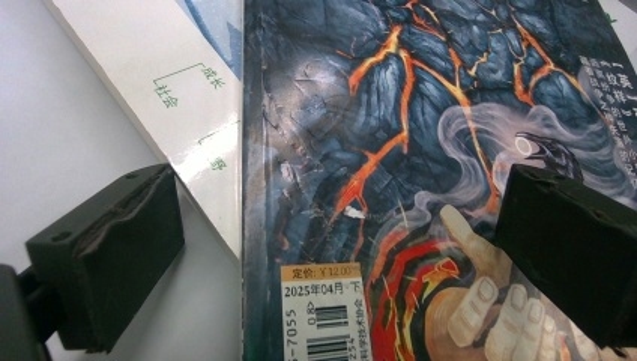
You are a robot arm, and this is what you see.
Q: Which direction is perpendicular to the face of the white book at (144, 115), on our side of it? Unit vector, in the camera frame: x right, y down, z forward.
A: (0.22, -0.35, -0.91)
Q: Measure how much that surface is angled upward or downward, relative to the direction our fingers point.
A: up by 38°
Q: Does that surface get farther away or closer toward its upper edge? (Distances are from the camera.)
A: farther away
